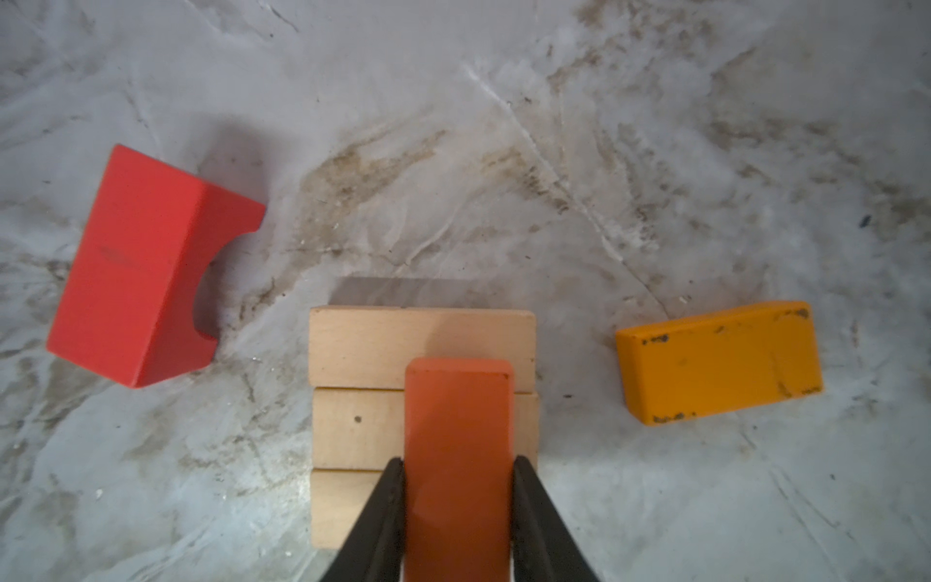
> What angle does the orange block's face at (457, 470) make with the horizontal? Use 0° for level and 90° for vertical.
5 degrees.
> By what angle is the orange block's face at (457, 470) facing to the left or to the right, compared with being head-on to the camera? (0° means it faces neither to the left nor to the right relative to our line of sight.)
Left by 2 degrees.
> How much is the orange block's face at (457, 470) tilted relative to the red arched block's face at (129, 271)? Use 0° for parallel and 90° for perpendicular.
5 degrees.
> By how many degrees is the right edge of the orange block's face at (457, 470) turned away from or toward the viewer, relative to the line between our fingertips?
Toward by 3 degrees.
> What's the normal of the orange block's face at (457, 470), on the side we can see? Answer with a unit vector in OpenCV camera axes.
x=-0.01, y=-0.05, z=-1.00
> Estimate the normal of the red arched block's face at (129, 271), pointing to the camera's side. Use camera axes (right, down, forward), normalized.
x=-0.01, y=0.03, z=-1.00
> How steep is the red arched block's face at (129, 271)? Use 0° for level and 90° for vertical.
0 degrees.
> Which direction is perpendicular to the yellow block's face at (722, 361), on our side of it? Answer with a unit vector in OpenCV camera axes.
x=0.00, y=0.03, z=-1.00
